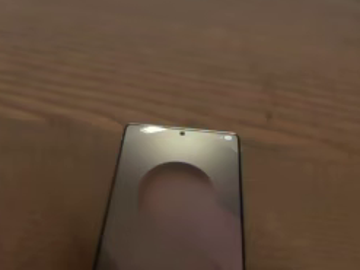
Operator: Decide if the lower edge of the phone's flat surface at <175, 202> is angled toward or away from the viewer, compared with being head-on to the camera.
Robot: toward
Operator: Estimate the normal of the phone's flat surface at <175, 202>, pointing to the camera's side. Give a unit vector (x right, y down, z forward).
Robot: [0.10, -0.66, -0.74]
